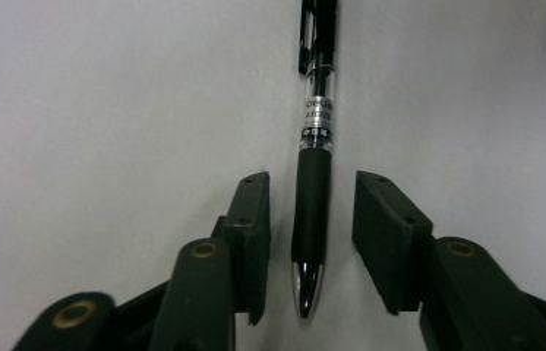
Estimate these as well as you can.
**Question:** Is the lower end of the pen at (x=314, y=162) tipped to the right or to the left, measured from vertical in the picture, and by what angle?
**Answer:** to the left by 2°

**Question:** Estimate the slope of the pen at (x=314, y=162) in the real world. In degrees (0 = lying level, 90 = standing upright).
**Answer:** 1°

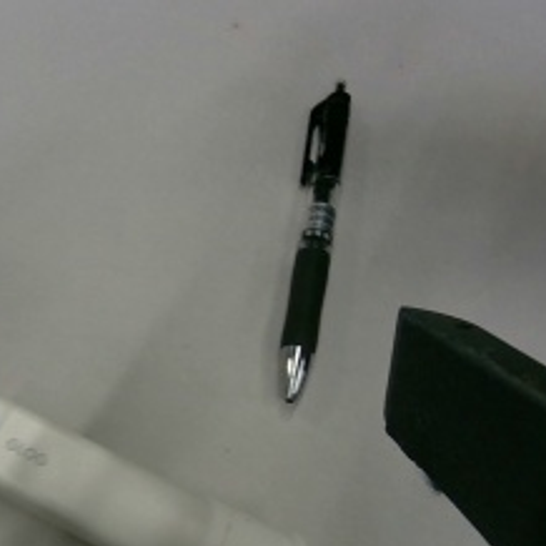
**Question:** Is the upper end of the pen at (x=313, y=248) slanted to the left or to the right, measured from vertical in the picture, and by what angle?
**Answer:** to the right by 7°

